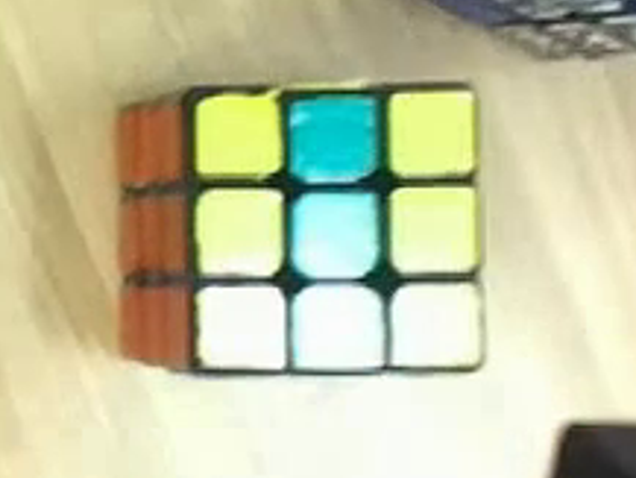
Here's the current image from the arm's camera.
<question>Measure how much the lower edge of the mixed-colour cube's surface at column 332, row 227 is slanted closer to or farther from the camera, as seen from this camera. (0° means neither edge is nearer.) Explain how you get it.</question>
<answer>Normal (right, down, forward): x=0.24, y=-0.02, z=-0.97
Result: Closer by 2°</answer>
